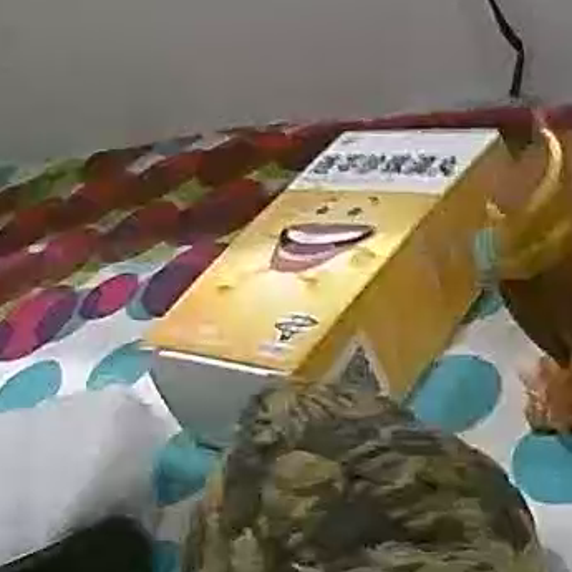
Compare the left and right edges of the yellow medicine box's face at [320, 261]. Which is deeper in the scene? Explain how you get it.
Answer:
Normal (right, down, forward): (-0.40, -0.77, -0.50)
Result: Left
